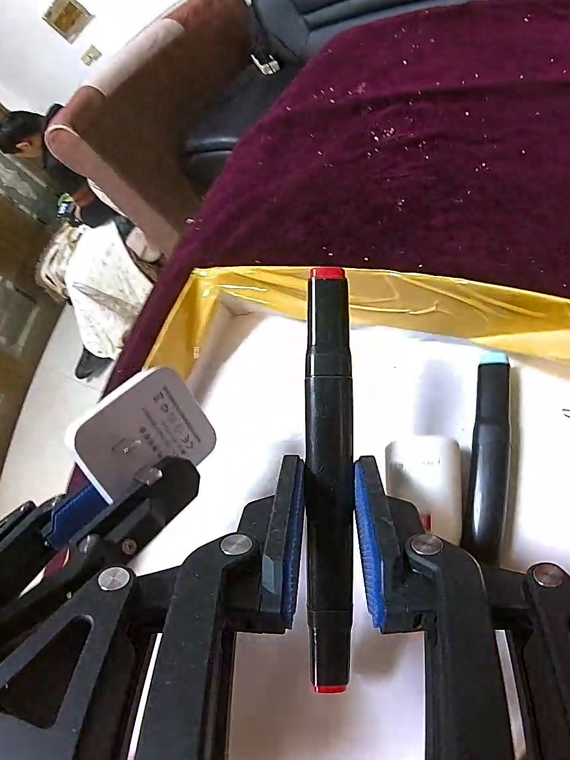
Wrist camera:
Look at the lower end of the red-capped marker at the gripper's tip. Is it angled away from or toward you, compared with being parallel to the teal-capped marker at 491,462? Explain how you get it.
Ends: lower 329,692; upper 326,268
Axis, upper to lower (right, down, forward): (-0.01, 0.98, -0.18)
Other ends: lower 481,562; upper 493,362
Other axis, upper to lower: (-0.18, 0.94, -0.30)
Result: Away from me.

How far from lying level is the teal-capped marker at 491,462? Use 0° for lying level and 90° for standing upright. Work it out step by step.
Ends: upper 493,362; lower 481,562
Axis, lower to upper (right, down, forward): (0.18, -0.94, 0.30)
Up: (-0.53, -0.37, -0.76)
Result: 1 deg.

